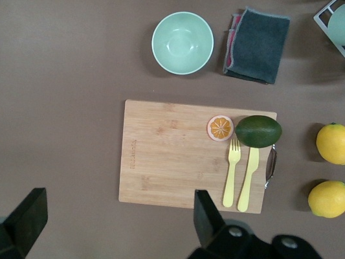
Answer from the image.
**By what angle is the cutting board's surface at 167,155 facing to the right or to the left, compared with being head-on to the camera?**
4 degrees to the right

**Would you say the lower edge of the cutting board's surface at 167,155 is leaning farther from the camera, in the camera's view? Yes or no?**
yes

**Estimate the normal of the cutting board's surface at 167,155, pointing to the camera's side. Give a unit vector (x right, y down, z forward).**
[0.08, 0.24, -0.97]

